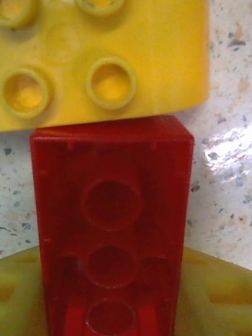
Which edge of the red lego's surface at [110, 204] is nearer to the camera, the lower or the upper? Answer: The upper edge.
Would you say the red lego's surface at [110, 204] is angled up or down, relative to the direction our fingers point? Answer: Up.
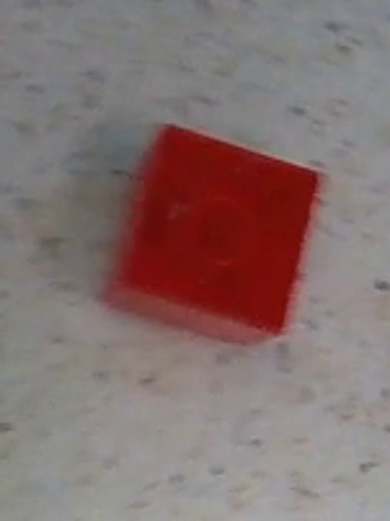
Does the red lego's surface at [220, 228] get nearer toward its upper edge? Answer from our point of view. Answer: No.
